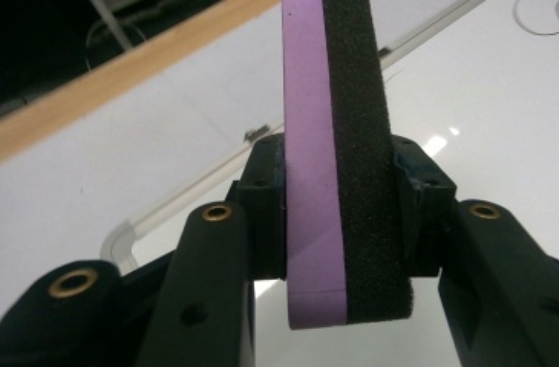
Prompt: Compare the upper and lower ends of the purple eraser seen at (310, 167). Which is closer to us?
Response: The lower end

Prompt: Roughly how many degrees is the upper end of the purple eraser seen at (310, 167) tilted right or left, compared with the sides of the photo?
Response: Left by 2 degrees

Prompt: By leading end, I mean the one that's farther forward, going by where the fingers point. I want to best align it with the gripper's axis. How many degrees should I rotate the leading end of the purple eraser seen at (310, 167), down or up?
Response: Turn it down by 53 degrees

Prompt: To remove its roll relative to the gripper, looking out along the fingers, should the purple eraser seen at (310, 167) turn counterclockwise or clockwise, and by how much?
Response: Turn it clockwise by 3 degrees

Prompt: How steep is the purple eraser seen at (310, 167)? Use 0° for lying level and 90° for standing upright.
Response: 15 degrees

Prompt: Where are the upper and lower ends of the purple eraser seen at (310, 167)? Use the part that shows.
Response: (304, 0) and (315, 326)

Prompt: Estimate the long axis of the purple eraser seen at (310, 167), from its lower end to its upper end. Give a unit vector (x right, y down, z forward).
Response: (0.00, -0.94, 0.34)

